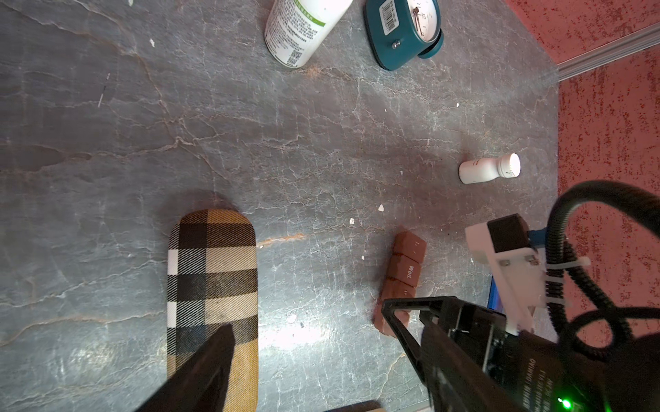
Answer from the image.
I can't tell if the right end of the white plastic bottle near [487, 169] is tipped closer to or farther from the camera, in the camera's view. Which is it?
Closer.

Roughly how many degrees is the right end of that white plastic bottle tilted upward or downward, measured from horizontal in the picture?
11 degrees up.

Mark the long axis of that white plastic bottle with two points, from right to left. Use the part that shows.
[520, 163] and [459, 175]

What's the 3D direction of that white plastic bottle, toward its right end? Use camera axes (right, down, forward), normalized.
(0.52, -0.07, -0.85)

